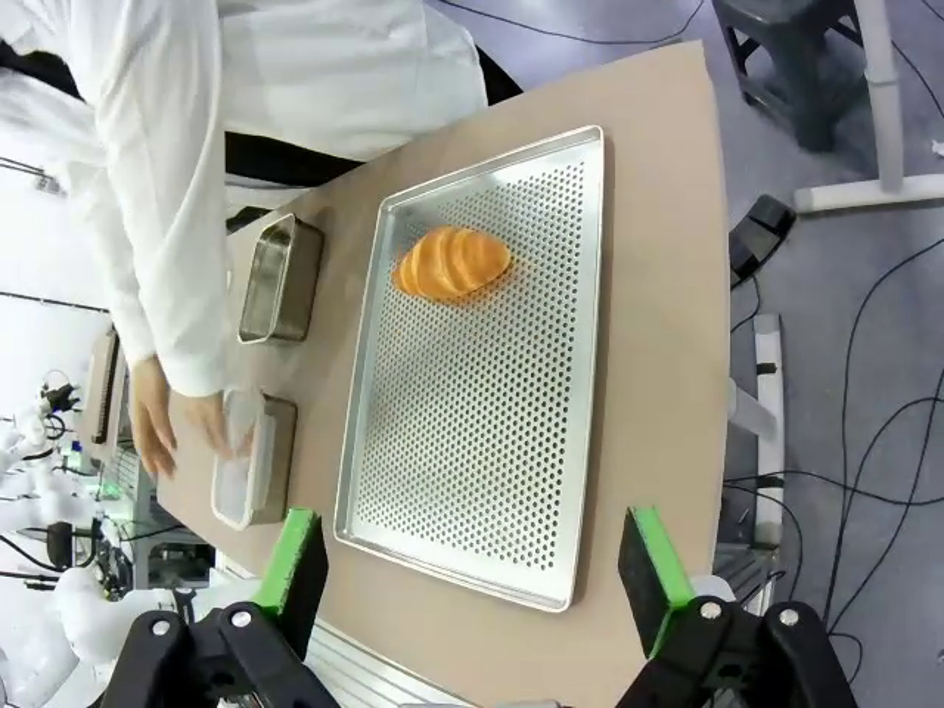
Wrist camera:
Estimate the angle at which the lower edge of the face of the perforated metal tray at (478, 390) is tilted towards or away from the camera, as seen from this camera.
Towards by 12°
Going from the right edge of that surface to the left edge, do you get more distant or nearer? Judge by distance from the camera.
More distant
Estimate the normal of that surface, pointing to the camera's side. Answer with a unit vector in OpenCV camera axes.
[-0.66, -0.21, -0.72]
